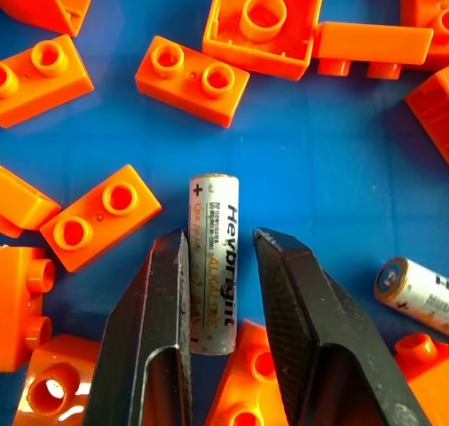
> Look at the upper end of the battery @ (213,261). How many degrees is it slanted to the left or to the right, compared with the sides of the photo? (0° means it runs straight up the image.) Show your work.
Ends: upper (210,174); lower (215,354)
Result: 1 deg left
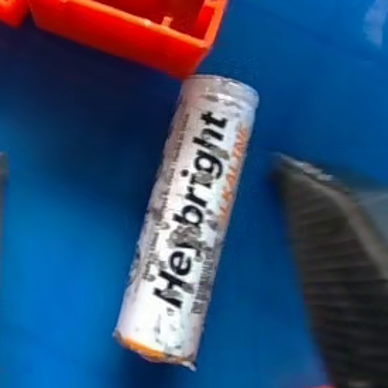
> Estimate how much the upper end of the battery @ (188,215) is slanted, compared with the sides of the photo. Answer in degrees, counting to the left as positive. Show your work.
Ends: upper (224,77); lower (149,360)
Result: -15
